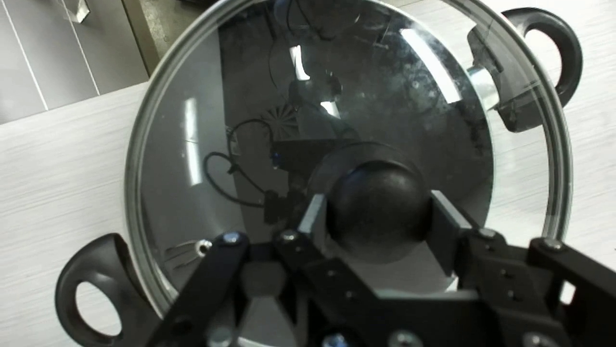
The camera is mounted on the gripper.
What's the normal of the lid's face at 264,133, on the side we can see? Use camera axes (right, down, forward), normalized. [0.04, 0.12, -0.99]
